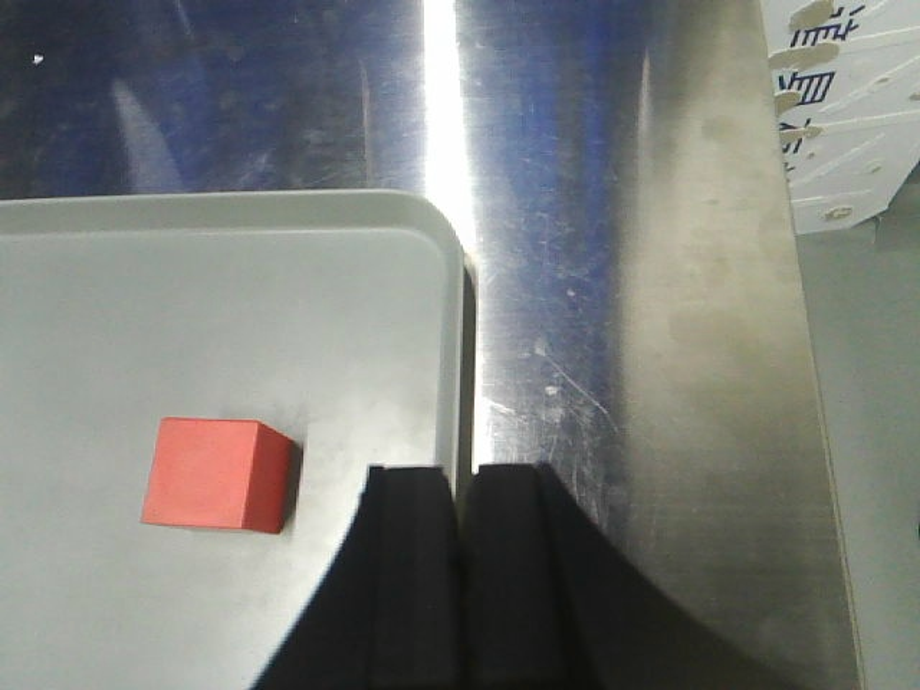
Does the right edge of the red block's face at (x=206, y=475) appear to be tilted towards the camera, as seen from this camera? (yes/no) yes
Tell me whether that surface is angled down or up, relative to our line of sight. up
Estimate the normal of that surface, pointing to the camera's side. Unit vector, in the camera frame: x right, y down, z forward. (-0.08, -0.31, -0.95)
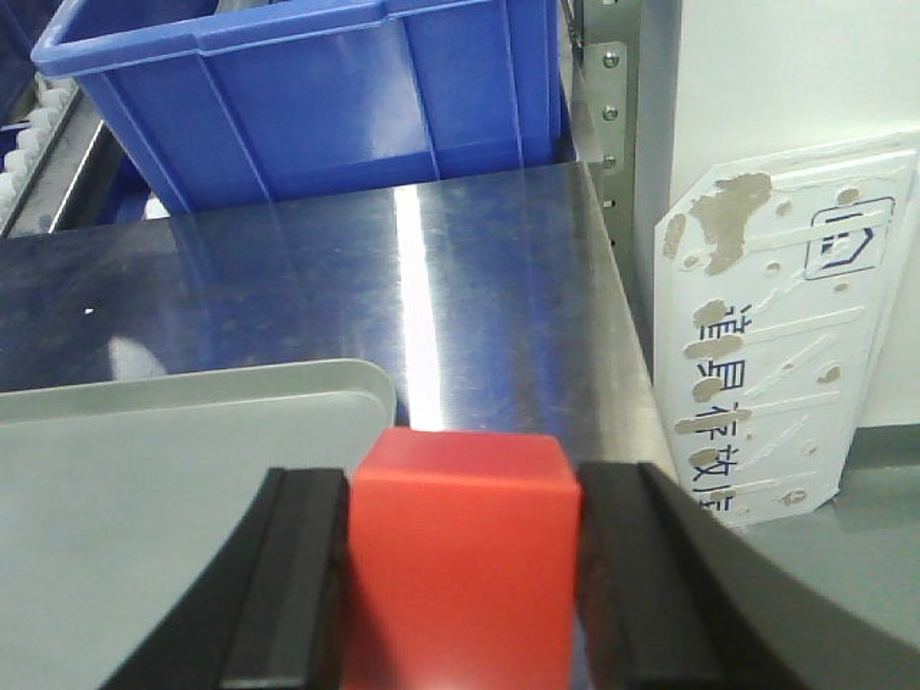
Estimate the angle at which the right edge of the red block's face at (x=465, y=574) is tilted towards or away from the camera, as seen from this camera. away from the camera by 1 degree
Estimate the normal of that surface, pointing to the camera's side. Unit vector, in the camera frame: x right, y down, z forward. (0.01, 0.16, -0.99)
